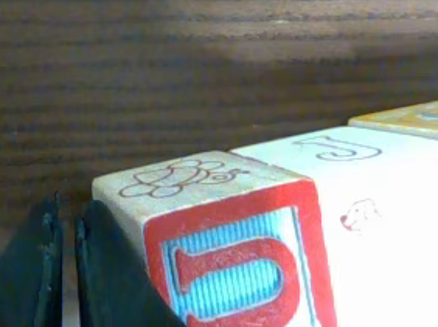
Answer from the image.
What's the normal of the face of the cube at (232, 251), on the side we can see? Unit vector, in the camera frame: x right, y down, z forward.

(0.43, 0.10, -0.90)

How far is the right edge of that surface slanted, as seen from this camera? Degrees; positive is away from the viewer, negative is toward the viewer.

27

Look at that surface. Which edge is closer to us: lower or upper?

upper

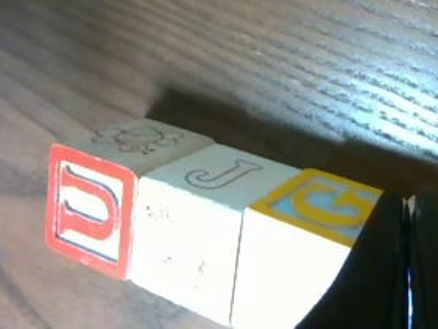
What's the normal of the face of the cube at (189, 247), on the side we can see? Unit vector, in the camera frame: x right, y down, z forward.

(-0.61, 0.25, -0.75)

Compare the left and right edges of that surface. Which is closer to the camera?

right

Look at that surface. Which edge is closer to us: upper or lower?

upper

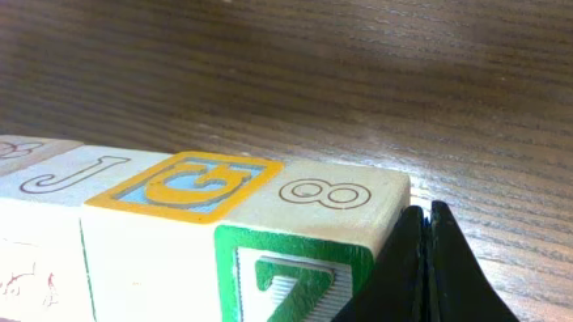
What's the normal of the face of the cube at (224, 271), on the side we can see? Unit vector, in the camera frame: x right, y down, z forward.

(-0.41, 0.31, -0.86)

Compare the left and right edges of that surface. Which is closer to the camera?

right

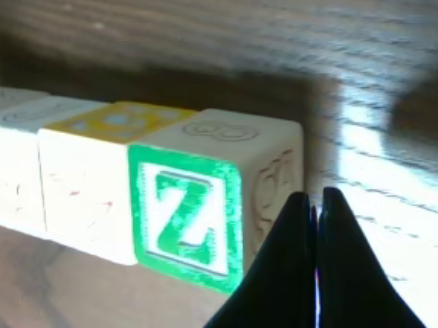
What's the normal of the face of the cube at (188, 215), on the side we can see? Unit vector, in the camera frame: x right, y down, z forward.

(-0.54, 0.31, -0.78)

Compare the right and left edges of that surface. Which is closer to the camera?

right

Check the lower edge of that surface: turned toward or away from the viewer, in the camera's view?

away

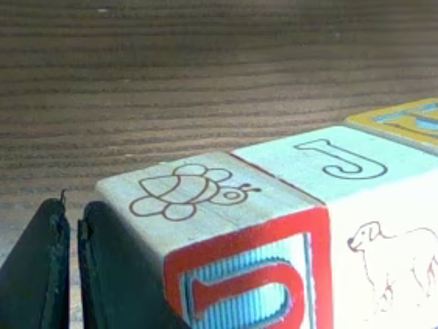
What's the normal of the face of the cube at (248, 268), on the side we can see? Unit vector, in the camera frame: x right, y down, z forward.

(0.55, 0.21, -0.81)

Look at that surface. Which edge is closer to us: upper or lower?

upper

